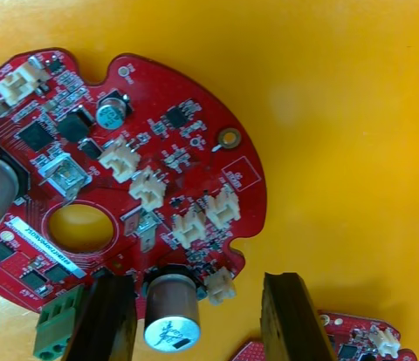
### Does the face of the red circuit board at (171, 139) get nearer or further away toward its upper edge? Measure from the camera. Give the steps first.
Normal (right, down, forward): x=0.24, y=0.48, z=-0.85
Result: Nearer.

